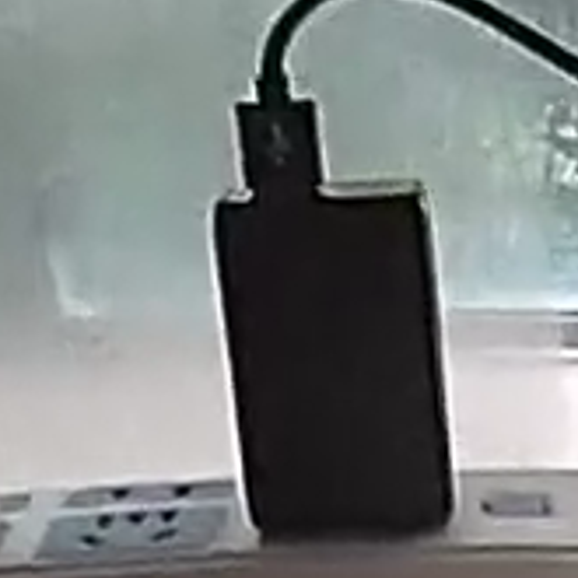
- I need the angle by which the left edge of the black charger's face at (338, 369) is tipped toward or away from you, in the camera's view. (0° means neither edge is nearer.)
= 2° away.
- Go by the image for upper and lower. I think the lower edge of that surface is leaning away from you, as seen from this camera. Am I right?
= Yes.
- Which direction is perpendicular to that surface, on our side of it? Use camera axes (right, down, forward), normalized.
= [-0.06, 0.12, -0.99]
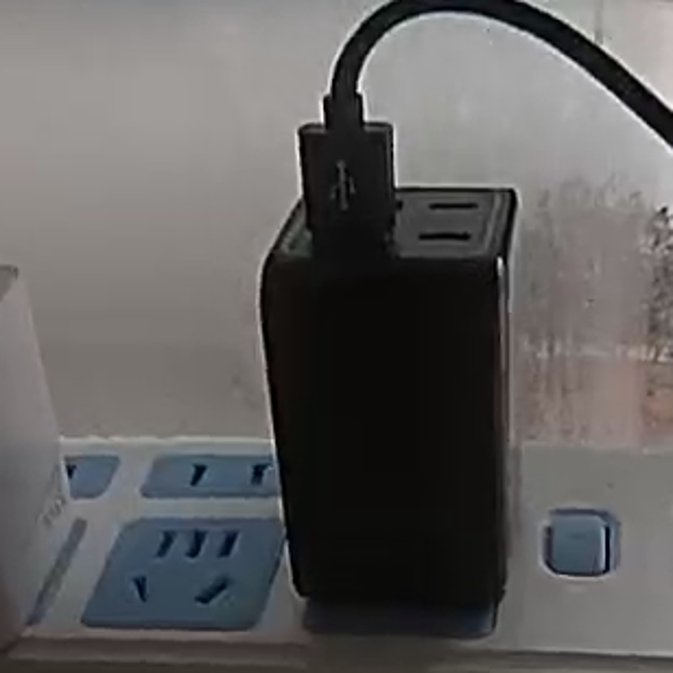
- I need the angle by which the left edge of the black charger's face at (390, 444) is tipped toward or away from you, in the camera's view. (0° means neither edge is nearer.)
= 7° away.
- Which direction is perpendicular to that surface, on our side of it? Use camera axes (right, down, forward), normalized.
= [-0.14, 0.45, -0.88]
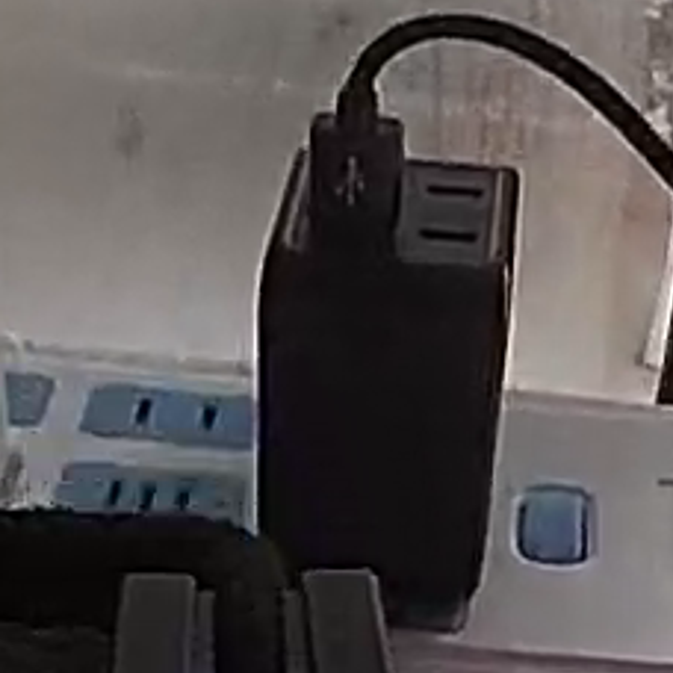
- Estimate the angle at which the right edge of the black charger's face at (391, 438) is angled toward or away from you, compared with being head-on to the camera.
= 4° toward.
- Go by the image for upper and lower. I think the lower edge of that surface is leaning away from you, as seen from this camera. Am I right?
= Yes.
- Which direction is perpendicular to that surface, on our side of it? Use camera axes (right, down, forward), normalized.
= [-0.08, 0.57, -0.82]
